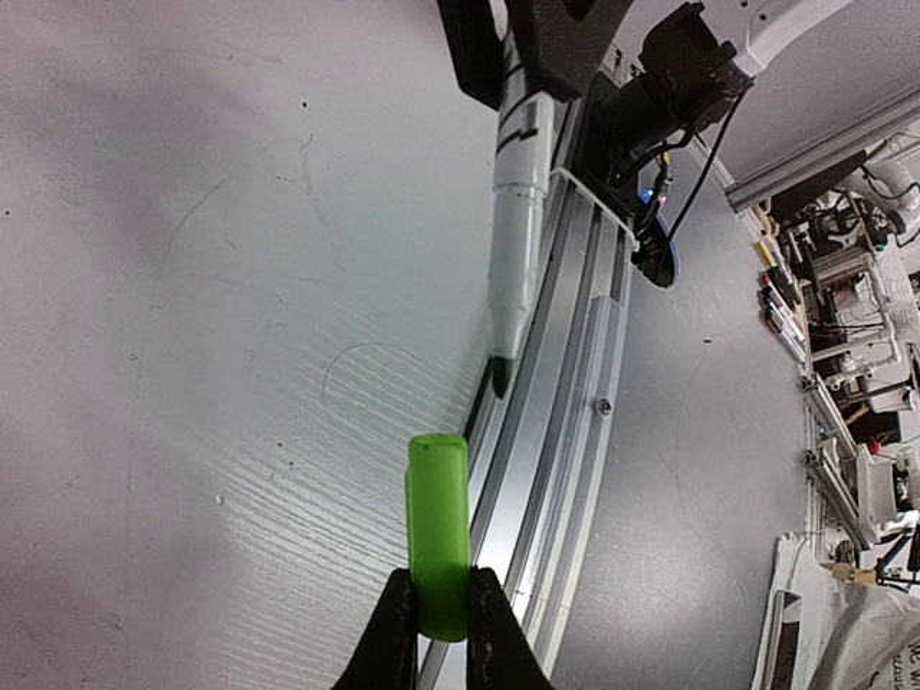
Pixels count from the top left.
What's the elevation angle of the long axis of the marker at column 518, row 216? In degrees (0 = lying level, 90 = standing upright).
22 deg
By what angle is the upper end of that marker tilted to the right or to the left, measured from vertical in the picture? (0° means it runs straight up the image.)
4 deg to the right
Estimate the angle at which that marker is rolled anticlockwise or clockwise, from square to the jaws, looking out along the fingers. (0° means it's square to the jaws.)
5 deg clockwise
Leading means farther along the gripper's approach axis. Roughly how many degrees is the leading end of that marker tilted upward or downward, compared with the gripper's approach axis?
67 deg upward
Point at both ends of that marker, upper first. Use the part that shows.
column 526, row 34 and column 504, row 397
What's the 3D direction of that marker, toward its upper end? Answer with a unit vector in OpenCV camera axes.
x=0.08, y=-1.00, z=-0.06
